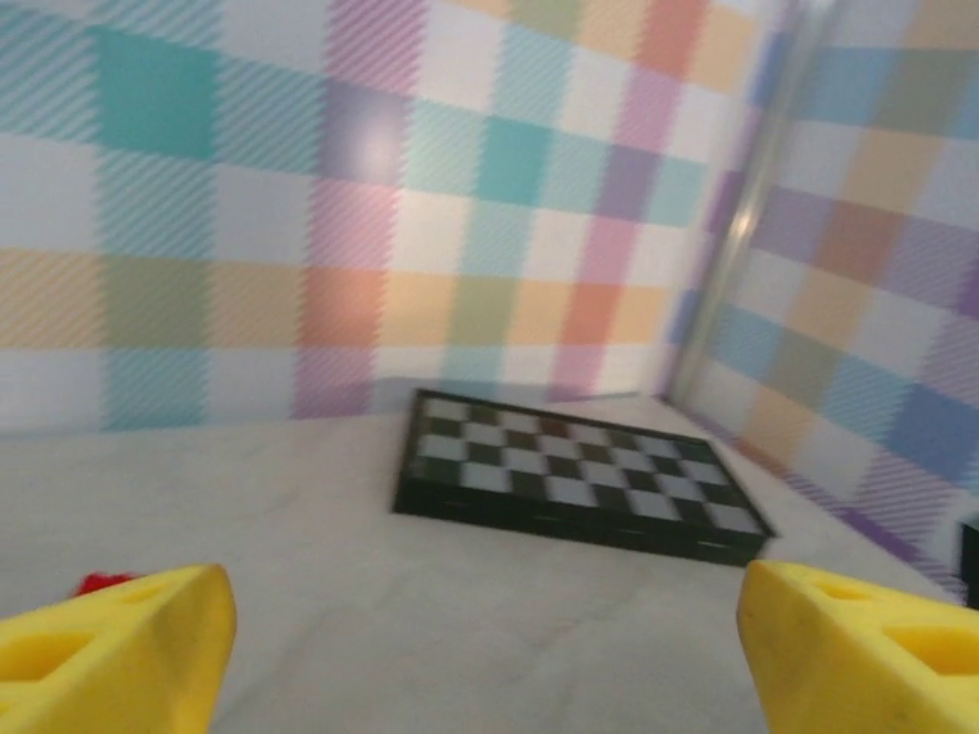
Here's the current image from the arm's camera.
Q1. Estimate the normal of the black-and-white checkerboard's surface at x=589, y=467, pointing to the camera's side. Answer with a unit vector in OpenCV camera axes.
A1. (0.21, -0.90, -0.37)

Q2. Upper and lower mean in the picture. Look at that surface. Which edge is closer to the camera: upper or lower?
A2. Lower.

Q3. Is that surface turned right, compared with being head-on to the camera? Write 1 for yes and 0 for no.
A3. 1

